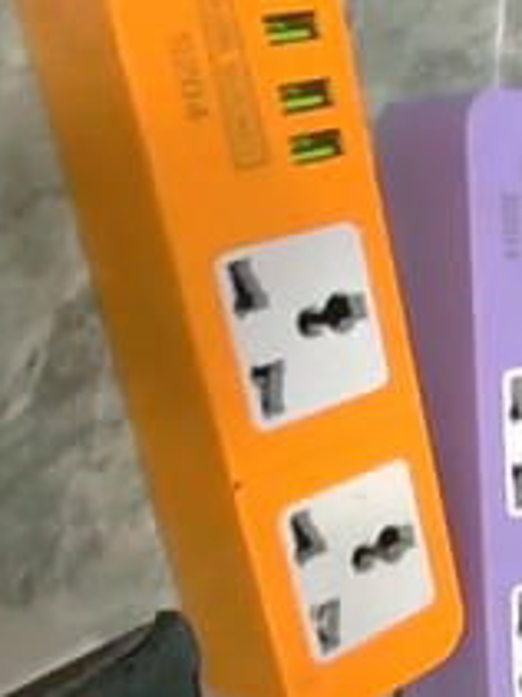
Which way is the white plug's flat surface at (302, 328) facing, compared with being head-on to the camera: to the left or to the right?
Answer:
Right
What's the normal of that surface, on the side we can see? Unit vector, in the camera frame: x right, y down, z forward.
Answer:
[0.56, 0.02, -0.83]
